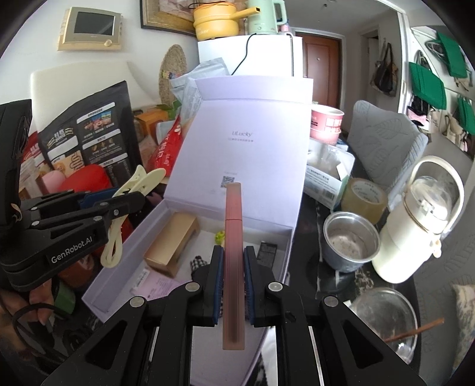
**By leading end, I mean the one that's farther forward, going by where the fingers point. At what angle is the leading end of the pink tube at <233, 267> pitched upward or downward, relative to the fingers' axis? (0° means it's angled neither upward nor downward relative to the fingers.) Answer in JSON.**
{"direction": "up", "degrees": 34}

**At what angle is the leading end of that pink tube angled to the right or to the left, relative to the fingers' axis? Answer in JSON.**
{"direction": "left", "degrees": 1}

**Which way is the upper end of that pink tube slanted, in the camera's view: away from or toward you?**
away

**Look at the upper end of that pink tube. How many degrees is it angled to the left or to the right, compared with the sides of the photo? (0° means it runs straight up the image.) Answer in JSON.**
{"direction": "left", "degrees": 1}

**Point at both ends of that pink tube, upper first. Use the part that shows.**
<232, 182> and <234, 350>

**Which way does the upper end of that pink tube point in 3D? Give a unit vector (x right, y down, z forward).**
(-0.03, -0.72, 0.70)

